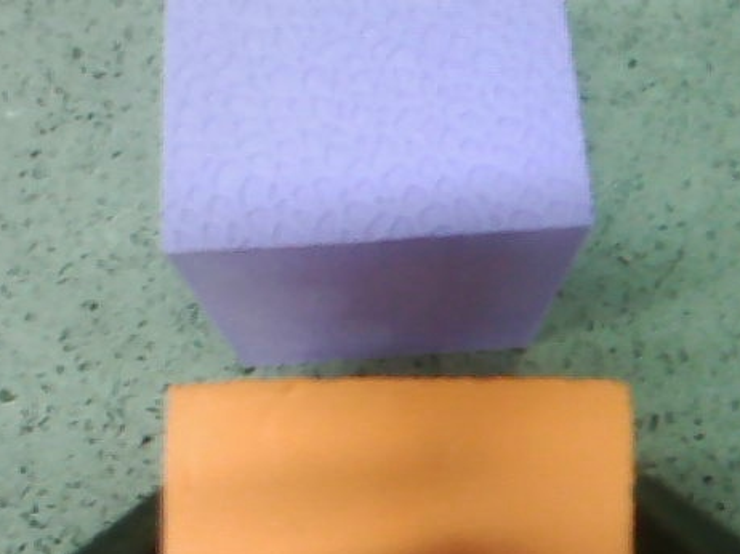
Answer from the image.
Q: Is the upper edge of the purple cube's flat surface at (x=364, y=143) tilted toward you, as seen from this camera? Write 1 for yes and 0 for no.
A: 0
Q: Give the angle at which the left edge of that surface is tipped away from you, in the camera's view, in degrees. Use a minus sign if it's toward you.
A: 5
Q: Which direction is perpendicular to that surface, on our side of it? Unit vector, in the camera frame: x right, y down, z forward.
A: (-0.06, -0.37, -0.93)
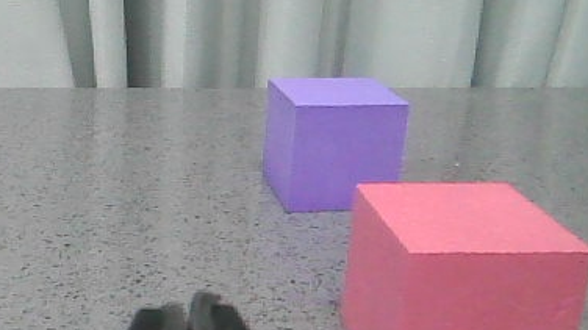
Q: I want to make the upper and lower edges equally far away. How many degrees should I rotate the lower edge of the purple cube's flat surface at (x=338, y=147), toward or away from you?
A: Turn it 20° toward me.
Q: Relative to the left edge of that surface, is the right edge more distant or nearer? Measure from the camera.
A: More distant.
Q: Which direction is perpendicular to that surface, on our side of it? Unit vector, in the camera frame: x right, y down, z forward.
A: (0.24, 0.35, -0.91)
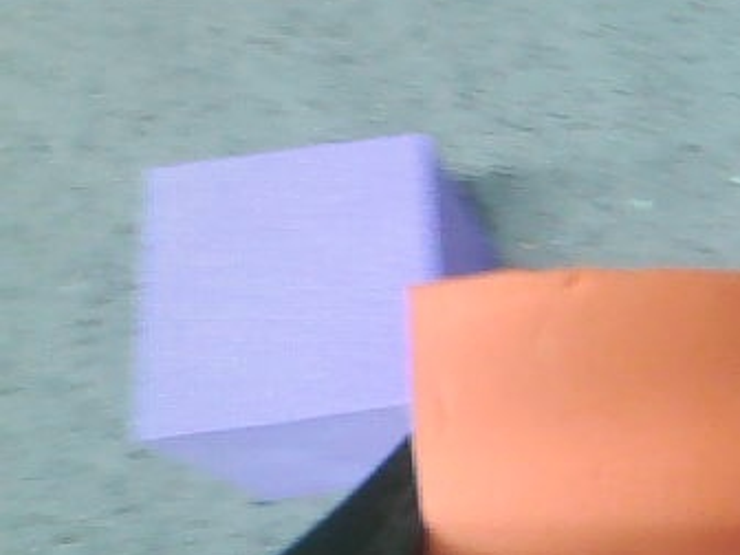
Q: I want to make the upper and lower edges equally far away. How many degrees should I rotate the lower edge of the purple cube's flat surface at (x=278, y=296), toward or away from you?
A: Turn it 23° away from me.
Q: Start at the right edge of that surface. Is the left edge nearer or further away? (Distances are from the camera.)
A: Further away.
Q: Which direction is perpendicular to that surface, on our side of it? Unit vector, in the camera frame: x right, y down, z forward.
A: (-0.33, -0.37, -0.87)
